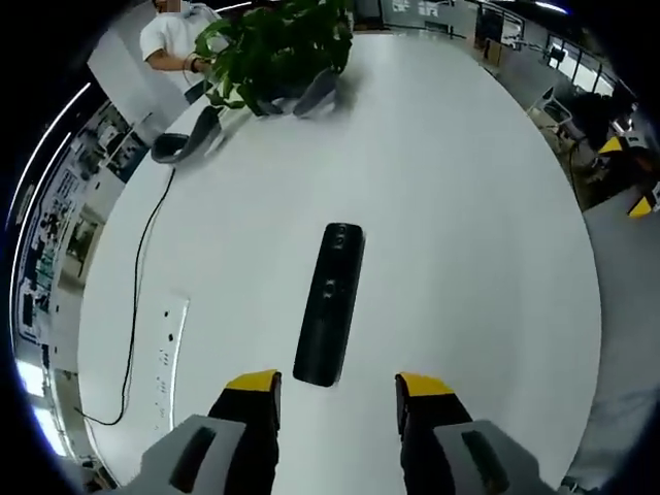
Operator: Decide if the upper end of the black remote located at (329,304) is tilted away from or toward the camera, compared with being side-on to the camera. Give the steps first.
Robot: Ends: upper (346,223); lower (313,384)
Axis, lower to upper (right, down, forward): (0.21, -0.90, 0.37)
Result: away
